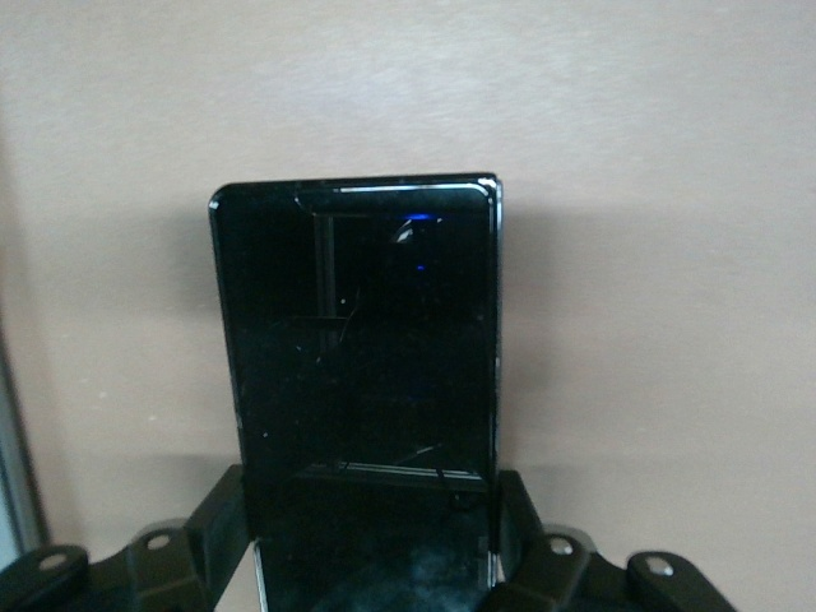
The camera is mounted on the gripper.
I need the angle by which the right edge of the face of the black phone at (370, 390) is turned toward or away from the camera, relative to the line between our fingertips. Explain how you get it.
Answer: Normal (right, down, forward): (-0.11, 0.26, -0.96)
Line between the fingertips: (1.00, -0.01, 0.00)
Result: toward the camera by 7 degrees
